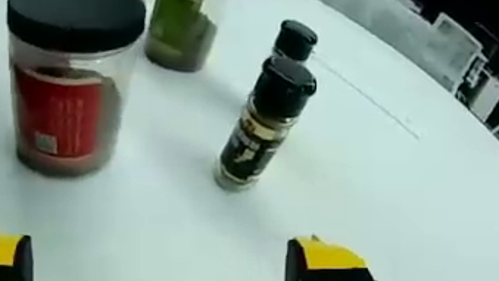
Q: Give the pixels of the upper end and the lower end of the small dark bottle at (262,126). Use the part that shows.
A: (296,62) and (225,188)
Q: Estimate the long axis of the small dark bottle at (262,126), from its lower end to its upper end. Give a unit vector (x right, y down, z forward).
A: [0.41, -0.72, -0.56]
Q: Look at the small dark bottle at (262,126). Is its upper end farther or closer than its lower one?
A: Closer.
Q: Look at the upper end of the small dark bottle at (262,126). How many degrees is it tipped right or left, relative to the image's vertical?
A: 29° right.
